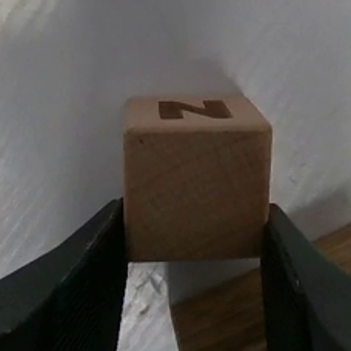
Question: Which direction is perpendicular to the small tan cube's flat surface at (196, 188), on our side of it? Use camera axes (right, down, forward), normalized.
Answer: (0.01, 0.31, -0.95)

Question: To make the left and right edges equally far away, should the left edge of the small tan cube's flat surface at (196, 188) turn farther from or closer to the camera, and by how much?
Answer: Turn it farther from the camera by 3°.

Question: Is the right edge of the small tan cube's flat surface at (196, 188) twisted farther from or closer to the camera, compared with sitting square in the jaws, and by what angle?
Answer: Farther from the camera by 5°.

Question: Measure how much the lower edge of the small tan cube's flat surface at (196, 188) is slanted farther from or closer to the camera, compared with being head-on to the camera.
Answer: Farther from the camera by 19°.

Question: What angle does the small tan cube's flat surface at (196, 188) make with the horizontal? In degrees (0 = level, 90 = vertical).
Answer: 6°.

